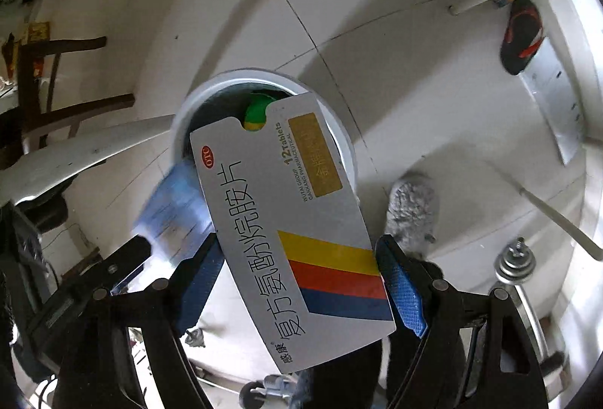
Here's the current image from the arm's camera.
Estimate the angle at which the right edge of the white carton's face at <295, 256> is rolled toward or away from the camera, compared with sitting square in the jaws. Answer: 2° away from the camera
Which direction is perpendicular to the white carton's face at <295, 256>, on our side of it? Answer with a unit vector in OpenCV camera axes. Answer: (0.04, -0.03, -1.00)
